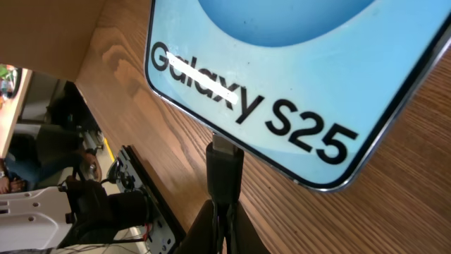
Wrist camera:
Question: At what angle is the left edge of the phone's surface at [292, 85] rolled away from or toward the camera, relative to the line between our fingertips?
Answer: 34 degrees away.

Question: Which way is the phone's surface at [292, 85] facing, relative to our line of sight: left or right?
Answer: Left.

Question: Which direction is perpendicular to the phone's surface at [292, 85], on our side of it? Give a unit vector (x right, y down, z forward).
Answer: [-0.56, 0.18, -0.81]

